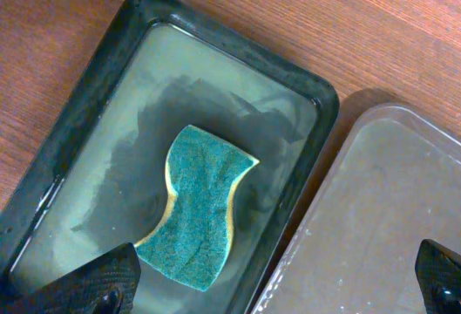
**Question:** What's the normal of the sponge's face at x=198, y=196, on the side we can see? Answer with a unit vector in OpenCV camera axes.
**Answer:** [-0.01, -0.01, -1.00]

